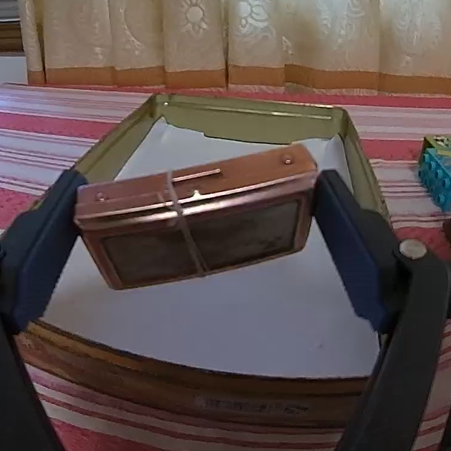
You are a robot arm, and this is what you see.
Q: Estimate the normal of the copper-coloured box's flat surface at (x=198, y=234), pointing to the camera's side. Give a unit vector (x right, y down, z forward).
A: (0.21, 0.73, -0.65)
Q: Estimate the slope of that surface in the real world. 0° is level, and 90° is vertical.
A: 80 degrees
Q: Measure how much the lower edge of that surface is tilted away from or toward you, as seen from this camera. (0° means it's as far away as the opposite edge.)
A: away by 49 degrees
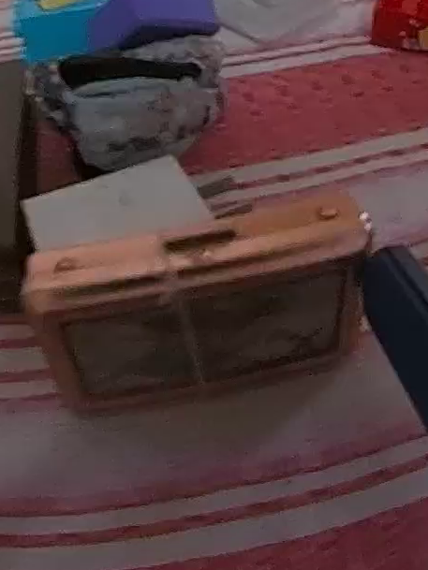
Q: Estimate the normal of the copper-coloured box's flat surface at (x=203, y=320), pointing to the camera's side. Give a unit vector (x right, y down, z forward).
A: (0.18, 0.69, -0.70)
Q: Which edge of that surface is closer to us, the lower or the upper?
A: upper
